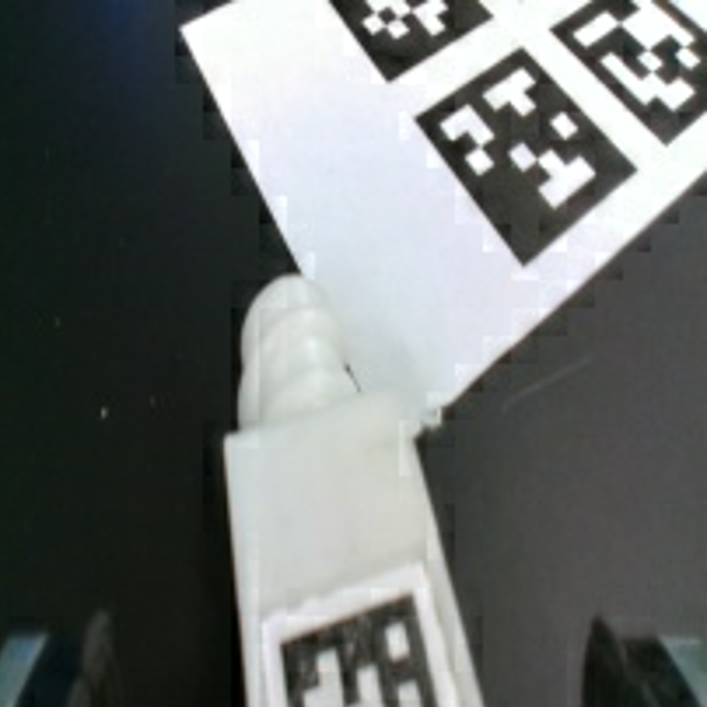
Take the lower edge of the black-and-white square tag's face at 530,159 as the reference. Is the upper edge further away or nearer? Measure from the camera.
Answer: Further away.
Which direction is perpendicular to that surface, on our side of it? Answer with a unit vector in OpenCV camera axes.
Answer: x=0.03, y=-0.69, z=-0.73
